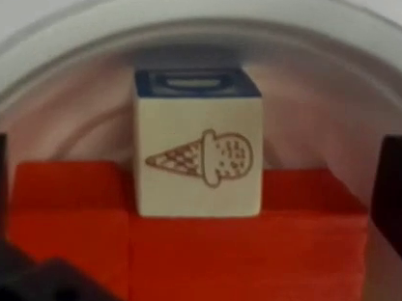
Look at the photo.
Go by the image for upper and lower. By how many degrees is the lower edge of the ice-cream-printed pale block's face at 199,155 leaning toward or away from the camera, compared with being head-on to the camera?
Away by 17°
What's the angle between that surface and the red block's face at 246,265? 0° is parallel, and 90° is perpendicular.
2°
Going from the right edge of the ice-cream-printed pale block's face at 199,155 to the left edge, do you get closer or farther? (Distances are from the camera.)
Closer
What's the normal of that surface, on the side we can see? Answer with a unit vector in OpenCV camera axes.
(0.17, 0.28, -0.95)
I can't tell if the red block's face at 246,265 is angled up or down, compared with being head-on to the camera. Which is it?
Down
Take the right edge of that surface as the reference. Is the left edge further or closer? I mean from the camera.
Closer
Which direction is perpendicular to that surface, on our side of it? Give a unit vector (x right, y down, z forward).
(0.20, 0.26, -0.95)
